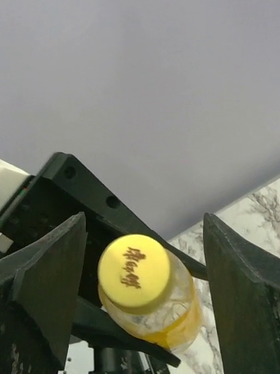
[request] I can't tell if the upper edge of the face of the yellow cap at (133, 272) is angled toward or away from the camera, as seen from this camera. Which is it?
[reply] away from the camera
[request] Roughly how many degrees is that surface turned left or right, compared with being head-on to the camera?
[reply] 9° left
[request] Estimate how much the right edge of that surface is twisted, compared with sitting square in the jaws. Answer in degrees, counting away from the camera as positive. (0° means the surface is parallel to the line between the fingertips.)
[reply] -4
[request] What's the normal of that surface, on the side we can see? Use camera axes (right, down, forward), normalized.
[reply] x=-0.13, y=-0.46, z=-0.88
